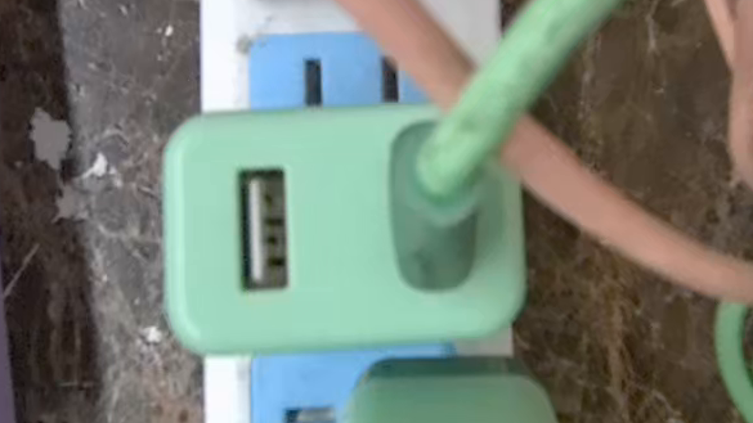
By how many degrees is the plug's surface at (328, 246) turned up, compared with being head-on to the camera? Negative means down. 1
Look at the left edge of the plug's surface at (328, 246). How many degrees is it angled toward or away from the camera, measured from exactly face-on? 7° away.
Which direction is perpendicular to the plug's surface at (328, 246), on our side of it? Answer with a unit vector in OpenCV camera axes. x=-0.06, y=-0.05, z=-1.00
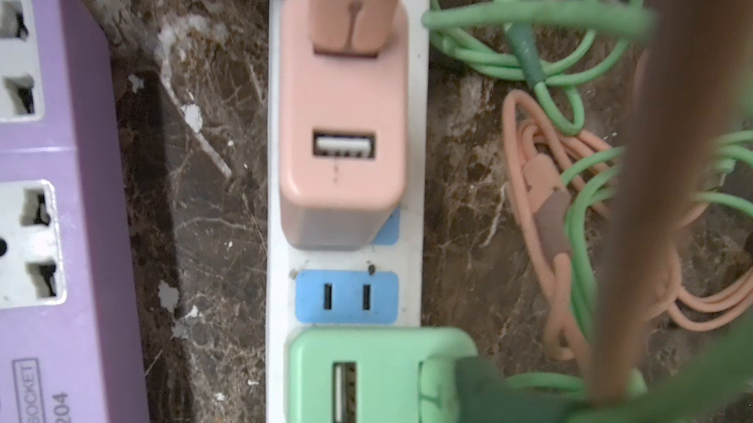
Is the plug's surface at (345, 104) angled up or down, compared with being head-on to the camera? Up.
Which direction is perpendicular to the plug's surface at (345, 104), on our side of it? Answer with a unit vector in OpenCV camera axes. x=0.22, y=-0.24, z=-0.95
